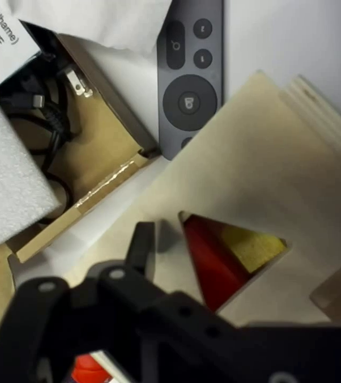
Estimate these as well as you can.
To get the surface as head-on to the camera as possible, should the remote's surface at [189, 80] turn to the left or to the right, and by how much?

Turn it 7 degrees to the right.

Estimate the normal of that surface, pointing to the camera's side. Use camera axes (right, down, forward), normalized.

[-0.16, 0.24, -0.96]

